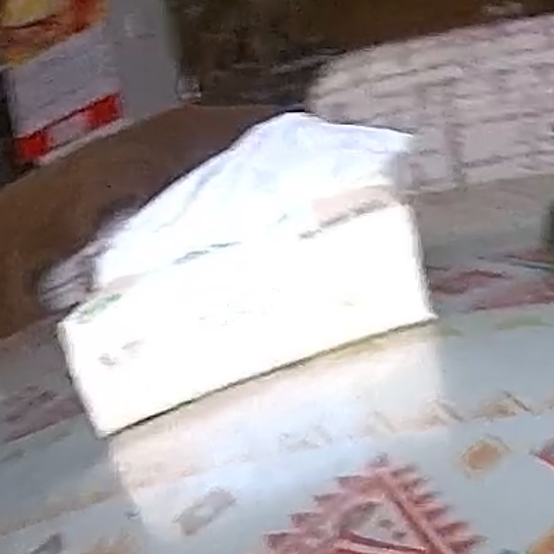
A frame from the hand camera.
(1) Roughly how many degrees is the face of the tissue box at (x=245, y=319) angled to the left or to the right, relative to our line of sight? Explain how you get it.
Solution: Normal (right, down, forward): (-0.07, 0.24, -0.97)
Result: 6° left
